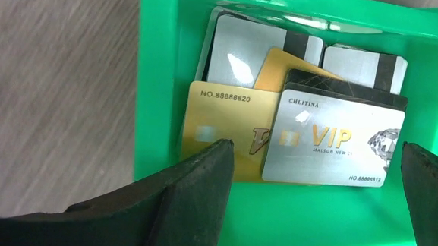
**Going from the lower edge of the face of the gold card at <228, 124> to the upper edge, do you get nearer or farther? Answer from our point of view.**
nearer

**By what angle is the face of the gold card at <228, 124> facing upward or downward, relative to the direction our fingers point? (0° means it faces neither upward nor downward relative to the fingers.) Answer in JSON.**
{"direction": "up", "degrees": 33}

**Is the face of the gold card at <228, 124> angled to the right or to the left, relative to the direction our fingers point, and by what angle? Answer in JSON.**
{"direction": "right", "degrees": 26}

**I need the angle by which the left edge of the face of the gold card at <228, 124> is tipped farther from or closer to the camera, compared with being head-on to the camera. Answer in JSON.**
{"direction": "closer", "degrees": 8}

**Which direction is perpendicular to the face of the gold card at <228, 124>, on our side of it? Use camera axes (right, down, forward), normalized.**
(0.10, 0.32, -0.94)

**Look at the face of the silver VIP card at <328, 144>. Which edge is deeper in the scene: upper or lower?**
the lower edge

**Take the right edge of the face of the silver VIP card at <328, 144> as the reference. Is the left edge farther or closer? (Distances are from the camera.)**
closer

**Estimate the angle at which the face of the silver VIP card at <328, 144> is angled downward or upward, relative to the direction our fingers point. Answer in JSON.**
{"direction": "up", "degrees": 34}

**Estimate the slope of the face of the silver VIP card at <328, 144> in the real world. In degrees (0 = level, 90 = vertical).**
1°

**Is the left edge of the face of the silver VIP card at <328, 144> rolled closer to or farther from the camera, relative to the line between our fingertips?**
closer

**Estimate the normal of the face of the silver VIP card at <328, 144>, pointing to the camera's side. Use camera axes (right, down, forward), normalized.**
(0.11, 0.30, -0.95)

